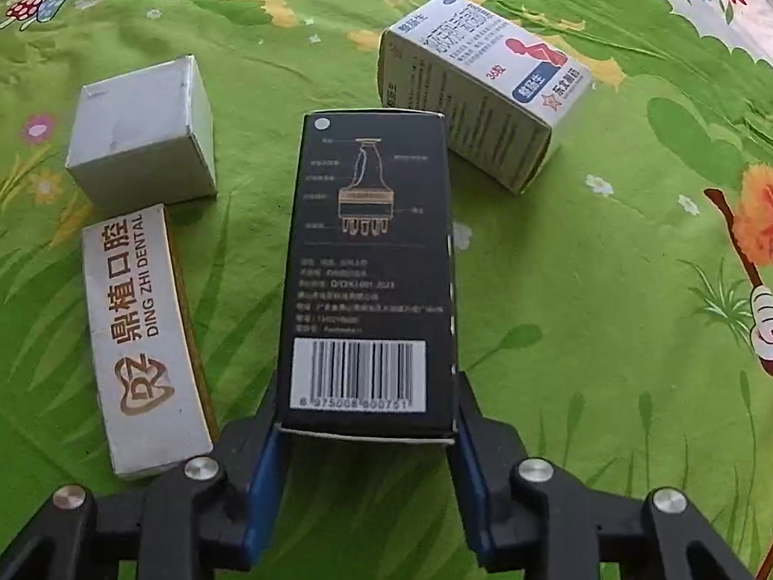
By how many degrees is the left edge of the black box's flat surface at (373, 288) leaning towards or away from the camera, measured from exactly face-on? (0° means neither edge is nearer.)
towards by 2°
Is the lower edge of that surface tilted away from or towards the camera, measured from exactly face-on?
towards
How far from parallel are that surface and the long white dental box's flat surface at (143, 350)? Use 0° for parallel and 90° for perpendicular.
3°
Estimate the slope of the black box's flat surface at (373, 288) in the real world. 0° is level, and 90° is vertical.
3°
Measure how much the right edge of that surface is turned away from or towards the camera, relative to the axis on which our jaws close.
away by 1°
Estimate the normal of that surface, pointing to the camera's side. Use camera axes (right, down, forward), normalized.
x=0.05, y=-0.35, z=-0.94
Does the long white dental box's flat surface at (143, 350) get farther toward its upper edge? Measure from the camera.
yes
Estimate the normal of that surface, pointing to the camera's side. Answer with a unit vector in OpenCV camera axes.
x=0.10, y=-0.36, z=-0.93
